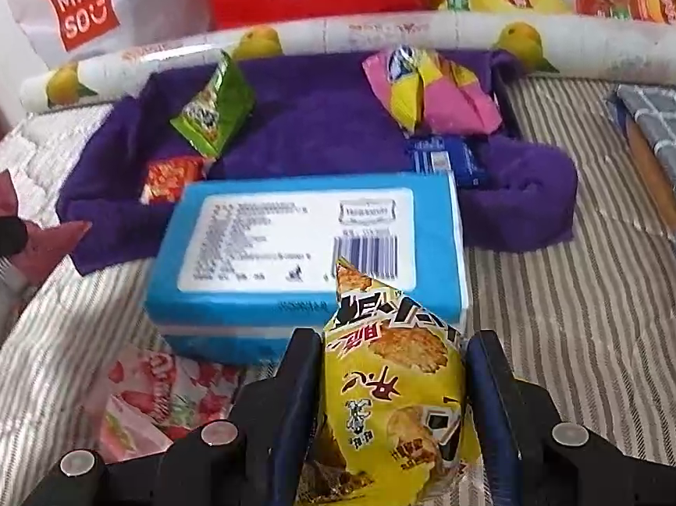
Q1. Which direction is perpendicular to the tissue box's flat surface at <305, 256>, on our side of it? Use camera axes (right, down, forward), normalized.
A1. (-0.13, -0.62, -0.78)

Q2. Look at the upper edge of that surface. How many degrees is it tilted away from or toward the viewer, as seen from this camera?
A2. 39° away

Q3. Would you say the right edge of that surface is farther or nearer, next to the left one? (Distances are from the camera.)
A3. nearer

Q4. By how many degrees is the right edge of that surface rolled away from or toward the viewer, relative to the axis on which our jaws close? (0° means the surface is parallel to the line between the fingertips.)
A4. 3° toward

